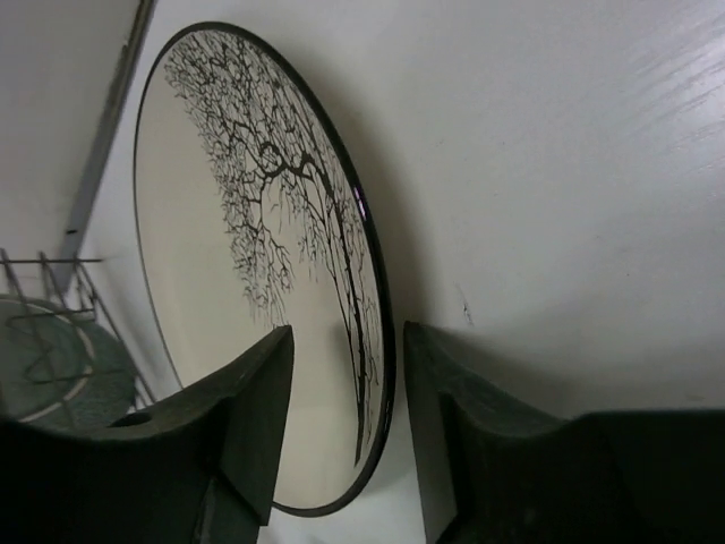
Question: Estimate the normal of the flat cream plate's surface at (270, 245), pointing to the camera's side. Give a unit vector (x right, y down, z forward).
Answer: x=-0.74, y=0.18, z=-0.65

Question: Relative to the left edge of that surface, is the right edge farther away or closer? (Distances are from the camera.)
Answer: Closer

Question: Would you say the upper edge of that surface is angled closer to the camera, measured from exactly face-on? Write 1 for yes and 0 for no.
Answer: 1

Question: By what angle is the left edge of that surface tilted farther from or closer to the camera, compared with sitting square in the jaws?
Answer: Farther by 47°

